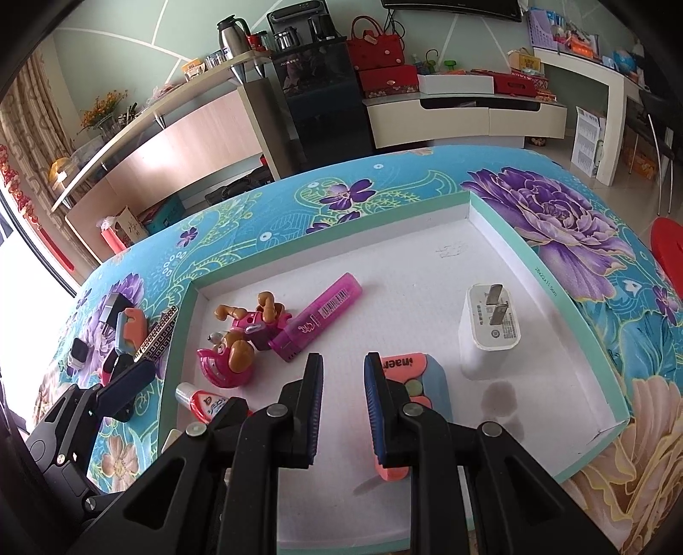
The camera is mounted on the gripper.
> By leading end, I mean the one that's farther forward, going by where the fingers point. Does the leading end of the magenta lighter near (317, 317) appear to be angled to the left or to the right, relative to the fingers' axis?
To the right.
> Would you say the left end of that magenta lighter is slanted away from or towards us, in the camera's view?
Towards us.
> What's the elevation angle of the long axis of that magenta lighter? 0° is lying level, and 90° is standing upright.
1 degree.
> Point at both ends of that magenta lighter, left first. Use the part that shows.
(276, 354) and (358, 281)
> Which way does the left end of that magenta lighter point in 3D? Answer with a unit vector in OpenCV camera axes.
x=-0.72, y=0.61, z=-0.33
